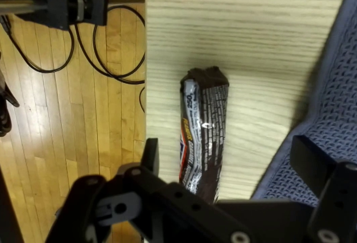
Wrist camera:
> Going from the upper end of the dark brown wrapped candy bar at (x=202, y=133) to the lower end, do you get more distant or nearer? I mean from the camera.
More distant.
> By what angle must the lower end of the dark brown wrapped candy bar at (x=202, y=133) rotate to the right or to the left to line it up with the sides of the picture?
Turn it to the right by 3 deg.
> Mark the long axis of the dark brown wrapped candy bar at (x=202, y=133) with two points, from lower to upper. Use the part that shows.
(x=199, y=202) and (x=205, y=66)
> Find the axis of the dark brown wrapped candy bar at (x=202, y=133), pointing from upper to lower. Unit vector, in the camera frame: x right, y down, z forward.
[0.00, 0.90, 0.44]
